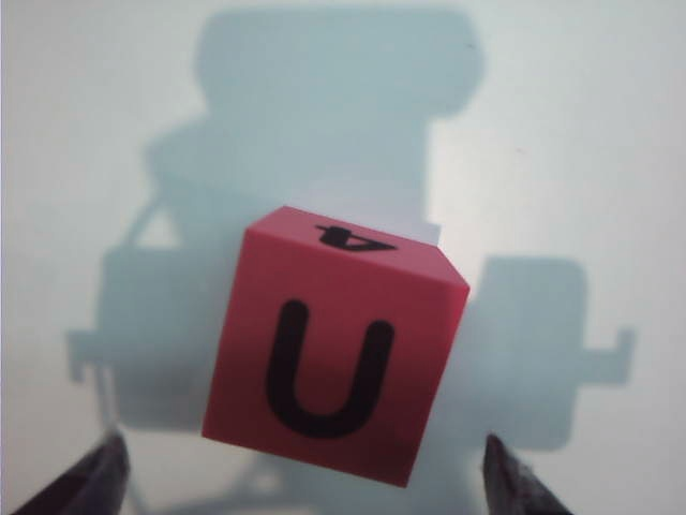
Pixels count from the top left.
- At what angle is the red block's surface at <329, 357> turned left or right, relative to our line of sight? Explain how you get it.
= Normal (right, down, forward): (-0.07, 0.17, -0.98)
Result: 6 degrees left.
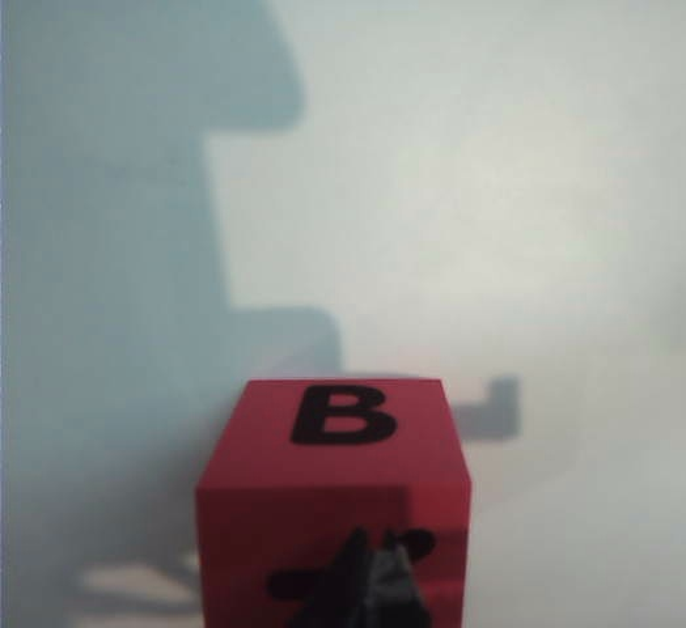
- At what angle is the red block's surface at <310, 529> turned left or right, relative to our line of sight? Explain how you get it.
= Normal (right, down, forward): (-0.03, 0.28, -0.96)
Result: 5 degrees left.
